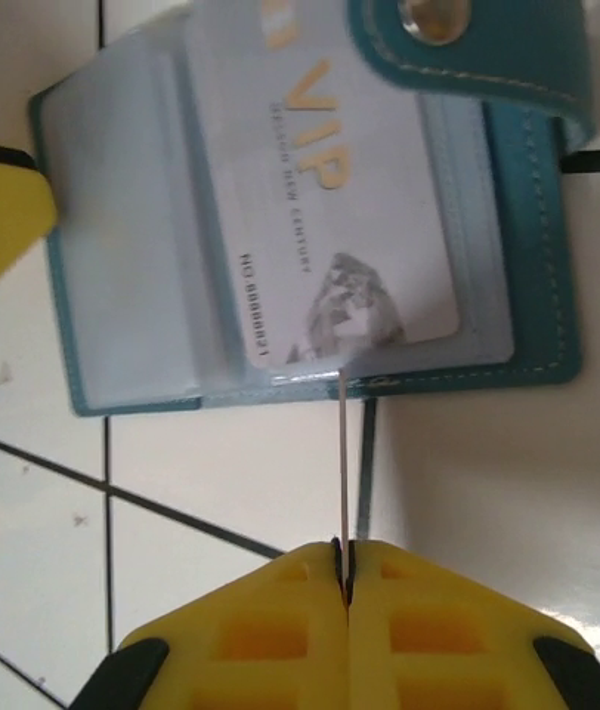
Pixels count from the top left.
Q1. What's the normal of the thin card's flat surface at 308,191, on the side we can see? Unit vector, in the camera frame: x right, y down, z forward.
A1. x=-0.55, y=0.15, z=-0.82

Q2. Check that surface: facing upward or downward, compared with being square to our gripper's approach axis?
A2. upward

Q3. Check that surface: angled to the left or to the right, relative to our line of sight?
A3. to the left

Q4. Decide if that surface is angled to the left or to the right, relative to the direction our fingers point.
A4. to the left

